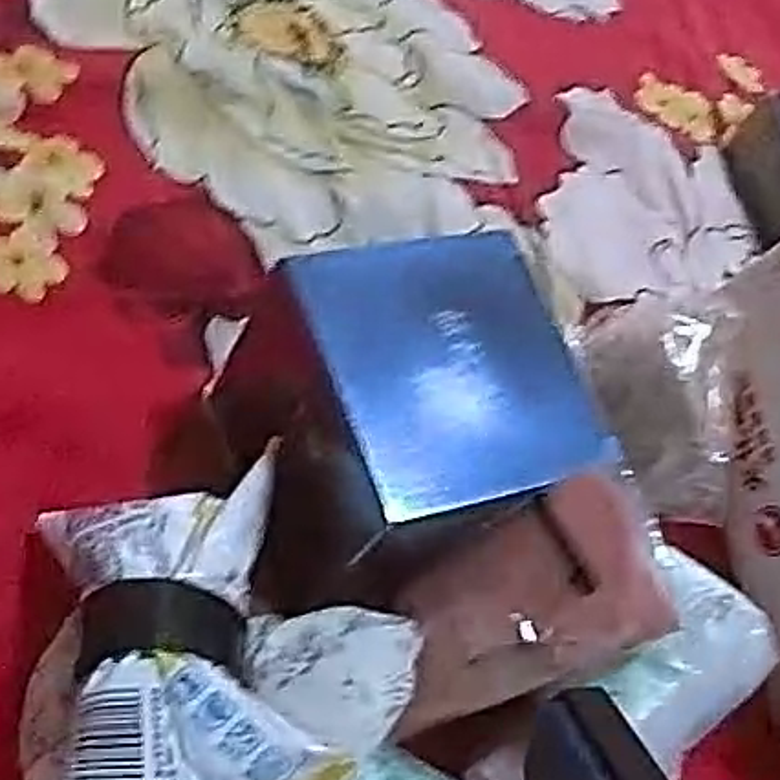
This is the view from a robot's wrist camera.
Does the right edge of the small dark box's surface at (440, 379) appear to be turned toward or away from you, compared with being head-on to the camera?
away
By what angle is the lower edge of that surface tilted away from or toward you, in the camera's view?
toward by 31°
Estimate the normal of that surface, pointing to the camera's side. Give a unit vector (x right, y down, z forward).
(0.39, -0.46, -0.80)
